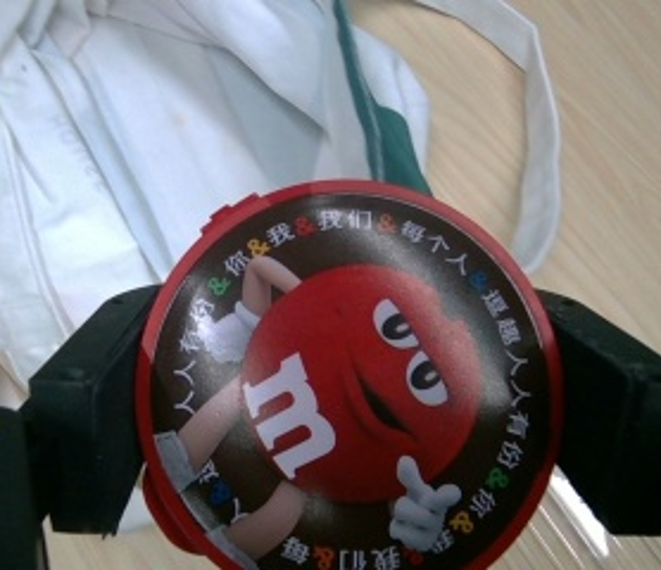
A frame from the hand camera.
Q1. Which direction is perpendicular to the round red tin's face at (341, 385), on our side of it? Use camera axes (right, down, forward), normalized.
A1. [0.08, -0.08, -0.99]

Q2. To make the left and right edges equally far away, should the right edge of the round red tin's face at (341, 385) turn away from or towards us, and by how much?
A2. turn it 6 deg towards us

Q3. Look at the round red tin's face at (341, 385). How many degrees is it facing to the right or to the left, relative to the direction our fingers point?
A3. 0 deg

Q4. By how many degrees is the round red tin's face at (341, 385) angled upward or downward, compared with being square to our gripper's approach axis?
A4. 22 deg upward

